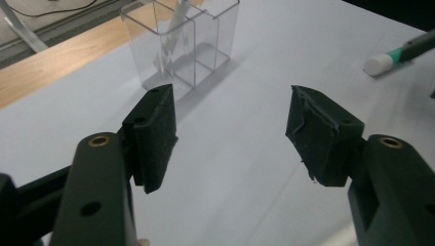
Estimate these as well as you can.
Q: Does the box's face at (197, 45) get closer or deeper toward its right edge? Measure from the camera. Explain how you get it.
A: Normal (right, down, forward): x=0.78, y=0.56, z=-0.29
Result: Deeper.
